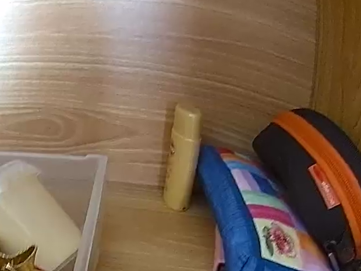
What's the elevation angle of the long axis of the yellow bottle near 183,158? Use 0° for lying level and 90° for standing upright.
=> 89 deg.
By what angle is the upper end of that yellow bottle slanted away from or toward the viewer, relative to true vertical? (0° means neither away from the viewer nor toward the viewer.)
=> 1 deg toward.
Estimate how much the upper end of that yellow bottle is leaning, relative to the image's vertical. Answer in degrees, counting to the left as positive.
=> -8
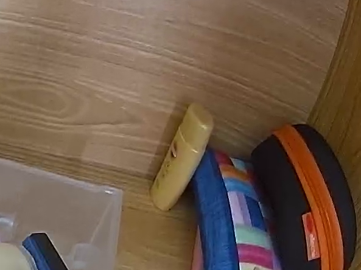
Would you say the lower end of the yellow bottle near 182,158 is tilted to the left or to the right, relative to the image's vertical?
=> Left.
